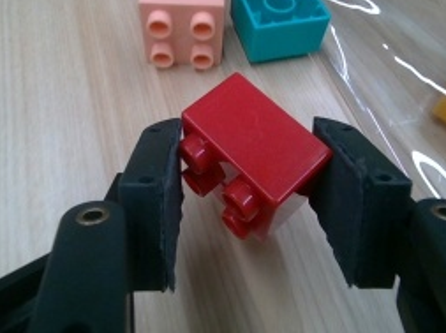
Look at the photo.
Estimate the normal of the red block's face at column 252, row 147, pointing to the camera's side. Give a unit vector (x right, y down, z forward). x=0.02, y=-0.40, z=-0.91
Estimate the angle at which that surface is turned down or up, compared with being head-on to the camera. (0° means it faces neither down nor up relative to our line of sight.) up by 27 degrees
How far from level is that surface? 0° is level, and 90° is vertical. 5 degrees
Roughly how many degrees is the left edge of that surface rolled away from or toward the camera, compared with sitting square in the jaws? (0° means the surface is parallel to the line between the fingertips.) 0 degrees
